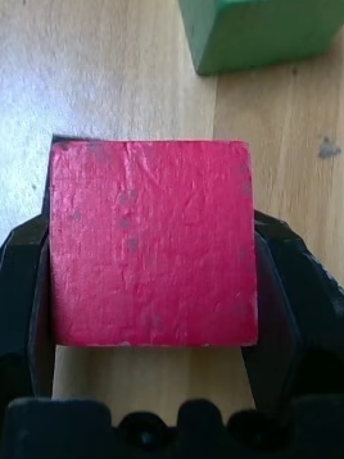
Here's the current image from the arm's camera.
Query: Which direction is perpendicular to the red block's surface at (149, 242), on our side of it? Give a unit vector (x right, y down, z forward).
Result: (0.12, -0.10, -0.99)
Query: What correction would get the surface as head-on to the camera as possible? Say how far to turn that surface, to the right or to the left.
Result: turn it left by 5°
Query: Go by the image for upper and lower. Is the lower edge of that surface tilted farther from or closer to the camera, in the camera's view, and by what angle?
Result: closer by 4°
